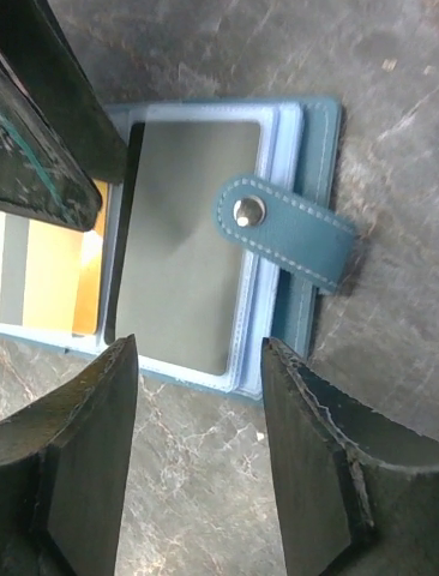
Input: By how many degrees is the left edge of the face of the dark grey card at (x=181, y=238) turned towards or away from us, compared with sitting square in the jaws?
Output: away by 29°
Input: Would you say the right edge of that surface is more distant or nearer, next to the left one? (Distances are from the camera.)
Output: nearer
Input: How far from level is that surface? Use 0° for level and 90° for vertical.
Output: 3°
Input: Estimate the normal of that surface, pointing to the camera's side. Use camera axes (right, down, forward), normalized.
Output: (-0.45, -0.06, -0.89)
